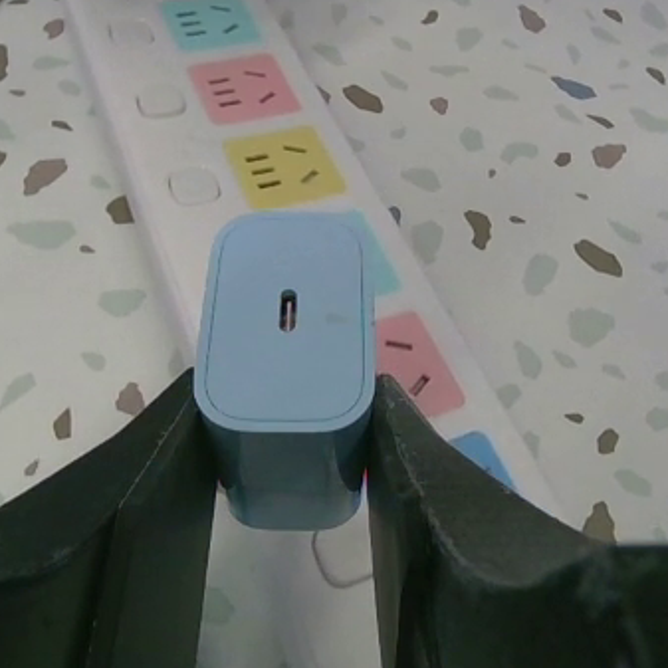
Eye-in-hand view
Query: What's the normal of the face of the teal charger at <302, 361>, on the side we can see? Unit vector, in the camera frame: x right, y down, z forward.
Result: x=0.02, y=-0.52, z=-0.85
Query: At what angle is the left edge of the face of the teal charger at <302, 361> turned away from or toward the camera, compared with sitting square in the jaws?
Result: 0°.
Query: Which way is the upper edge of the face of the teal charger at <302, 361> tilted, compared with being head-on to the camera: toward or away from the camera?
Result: Away.
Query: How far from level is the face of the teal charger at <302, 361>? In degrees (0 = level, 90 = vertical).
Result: 7°.
